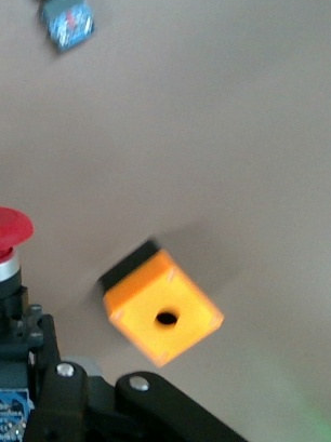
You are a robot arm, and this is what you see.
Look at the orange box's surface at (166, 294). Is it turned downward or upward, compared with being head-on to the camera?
Down
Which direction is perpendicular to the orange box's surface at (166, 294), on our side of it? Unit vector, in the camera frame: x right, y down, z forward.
[0.31, 0.38, -0.87]
